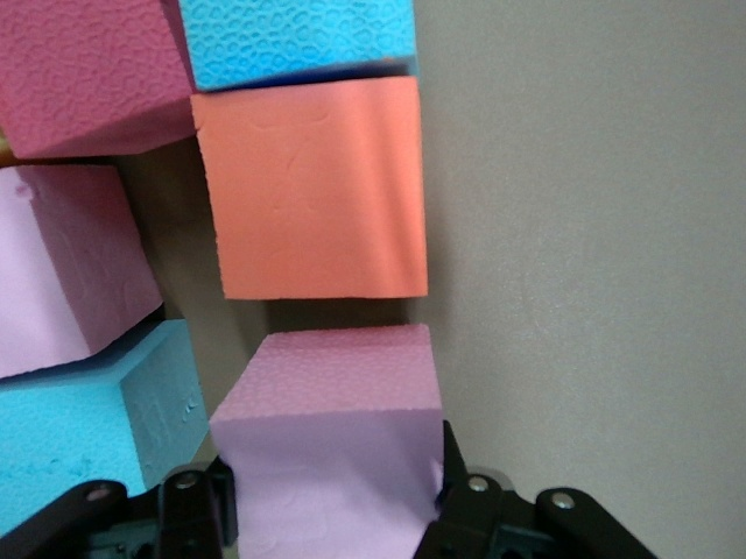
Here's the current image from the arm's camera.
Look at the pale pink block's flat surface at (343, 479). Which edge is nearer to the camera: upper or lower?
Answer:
Upper.
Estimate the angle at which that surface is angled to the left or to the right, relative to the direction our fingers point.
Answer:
4 degrees left.
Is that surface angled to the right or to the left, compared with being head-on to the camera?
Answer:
Left.
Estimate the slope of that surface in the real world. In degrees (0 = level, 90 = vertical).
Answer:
2 degrees.
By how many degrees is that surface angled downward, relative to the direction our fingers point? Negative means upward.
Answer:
10
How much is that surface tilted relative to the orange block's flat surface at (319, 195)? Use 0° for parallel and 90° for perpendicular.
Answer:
3 degrees.
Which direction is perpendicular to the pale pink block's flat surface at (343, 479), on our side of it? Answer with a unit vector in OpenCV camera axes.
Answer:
x=-0.07, y=0.26, z=-0.96
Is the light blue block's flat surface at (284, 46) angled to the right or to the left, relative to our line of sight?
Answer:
Left.
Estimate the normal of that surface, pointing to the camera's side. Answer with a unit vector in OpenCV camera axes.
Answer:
x=-0.11, y=0.24, z=-0.96
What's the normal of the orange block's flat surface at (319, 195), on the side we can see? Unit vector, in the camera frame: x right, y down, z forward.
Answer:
x=-0.12, y=0.26, z=-0.96
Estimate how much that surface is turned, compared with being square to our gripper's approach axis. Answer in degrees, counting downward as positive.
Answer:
10
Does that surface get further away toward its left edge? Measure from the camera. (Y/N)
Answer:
Y
